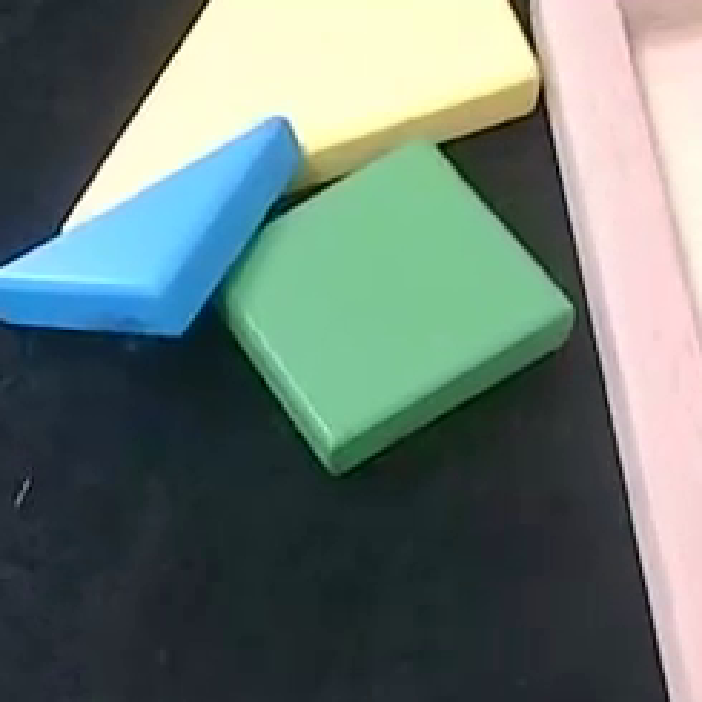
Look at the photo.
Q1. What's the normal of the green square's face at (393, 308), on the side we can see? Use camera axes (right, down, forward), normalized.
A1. x=-0.02, y=-0.52, z=-0.85

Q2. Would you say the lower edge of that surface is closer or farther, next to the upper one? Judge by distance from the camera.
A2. Closer

